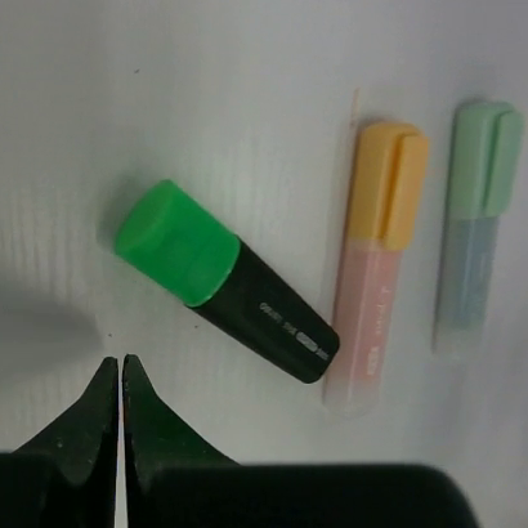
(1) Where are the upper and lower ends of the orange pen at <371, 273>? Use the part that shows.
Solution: <395, 122> and <347, 414>
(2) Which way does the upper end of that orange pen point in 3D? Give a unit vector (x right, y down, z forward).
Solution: (0.07, -0.96, -0.25)
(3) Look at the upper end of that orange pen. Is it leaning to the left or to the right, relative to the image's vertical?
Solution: right
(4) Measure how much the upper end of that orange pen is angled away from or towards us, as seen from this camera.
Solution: 16° towards
